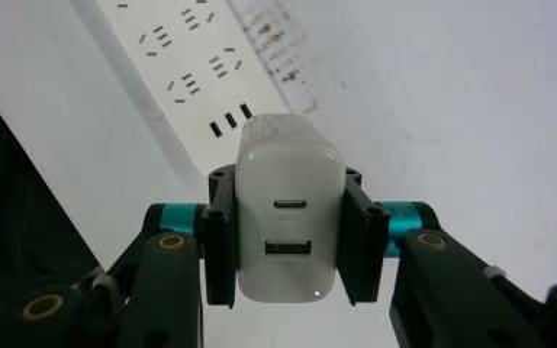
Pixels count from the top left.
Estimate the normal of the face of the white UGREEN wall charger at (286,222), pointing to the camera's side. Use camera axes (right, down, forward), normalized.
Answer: x=0.09, y=0.28, z=-0.96
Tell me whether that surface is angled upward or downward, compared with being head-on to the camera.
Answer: Down.
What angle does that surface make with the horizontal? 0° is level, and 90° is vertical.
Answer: 10°.
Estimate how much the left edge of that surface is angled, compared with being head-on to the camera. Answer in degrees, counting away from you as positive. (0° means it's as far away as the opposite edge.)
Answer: -7
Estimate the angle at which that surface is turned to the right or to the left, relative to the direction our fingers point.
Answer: 0°.
